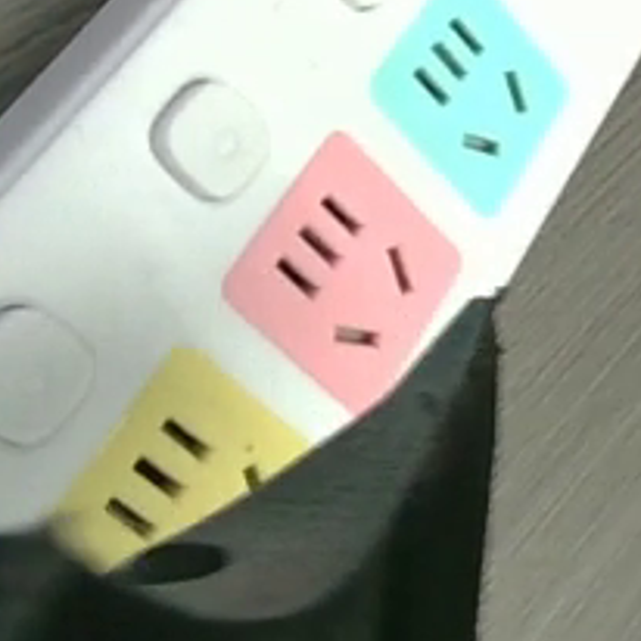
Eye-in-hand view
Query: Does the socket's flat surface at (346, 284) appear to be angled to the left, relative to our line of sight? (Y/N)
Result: N
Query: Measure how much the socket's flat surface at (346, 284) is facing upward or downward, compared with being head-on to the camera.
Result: Up by 2 degrees
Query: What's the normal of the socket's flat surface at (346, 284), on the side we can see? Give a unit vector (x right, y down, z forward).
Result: x=0.55, y=-0.01, z=-0.83
